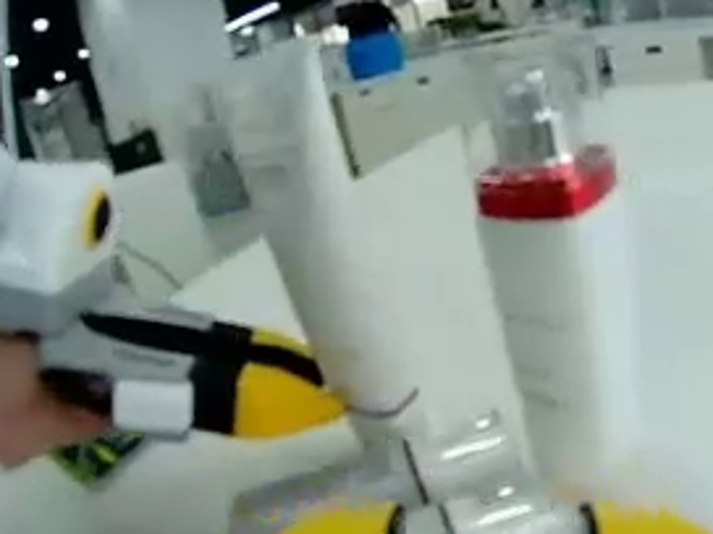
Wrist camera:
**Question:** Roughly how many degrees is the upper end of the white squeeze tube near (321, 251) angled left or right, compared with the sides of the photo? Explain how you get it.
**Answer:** Ends: upper (259, 50); lower (399, 446)
Result: 19 degrees left.

